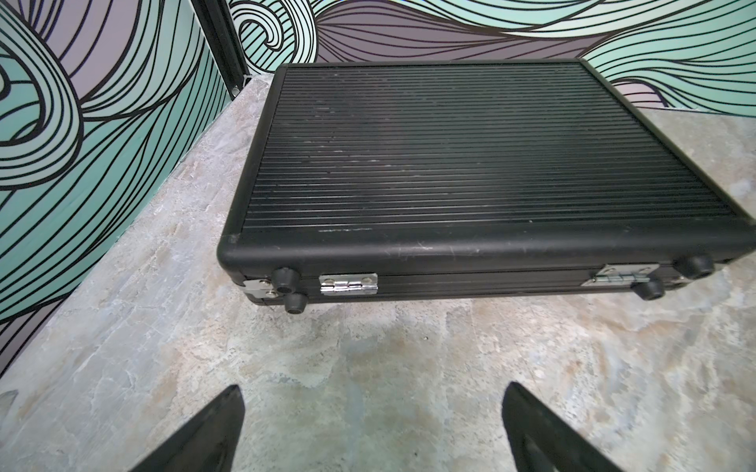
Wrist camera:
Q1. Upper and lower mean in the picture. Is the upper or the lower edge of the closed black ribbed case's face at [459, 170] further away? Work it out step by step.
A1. Normal (right, down, forward): (0.00, -0.58, -0.81)
Result: upper

